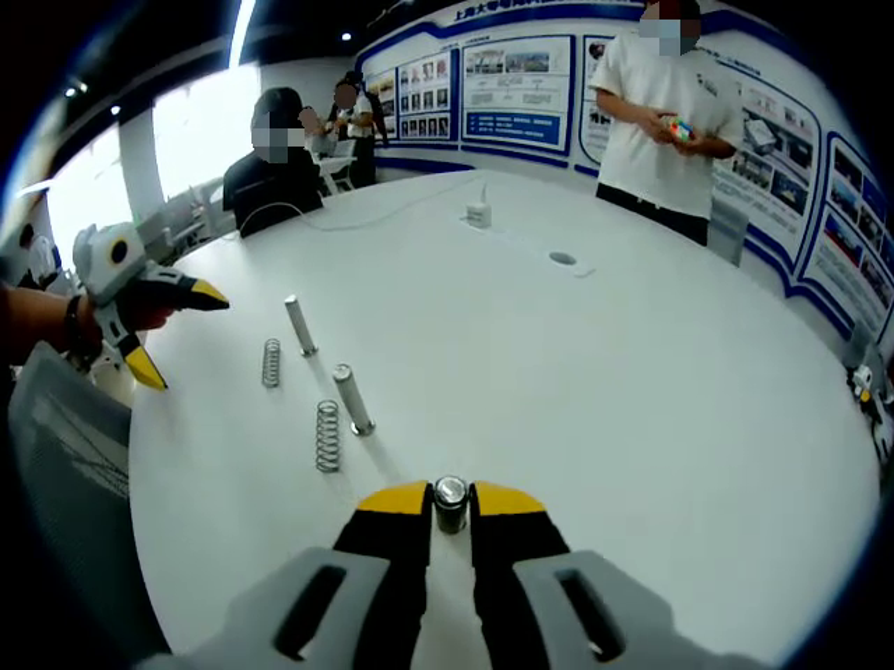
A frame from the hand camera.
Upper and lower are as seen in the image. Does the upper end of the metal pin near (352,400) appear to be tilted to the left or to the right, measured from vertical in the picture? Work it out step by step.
Ends: upper (339,364); lower (366,435)
Result: Left
